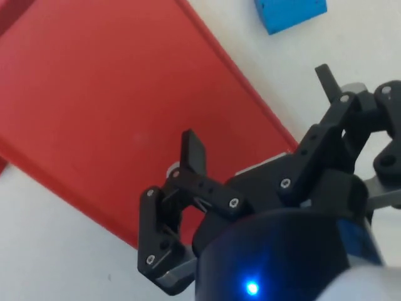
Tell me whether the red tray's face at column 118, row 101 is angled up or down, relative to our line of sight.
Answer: down
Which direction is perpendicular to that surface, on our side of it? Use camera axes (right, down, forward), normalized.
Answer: (0.05, 0.57, -0.82)
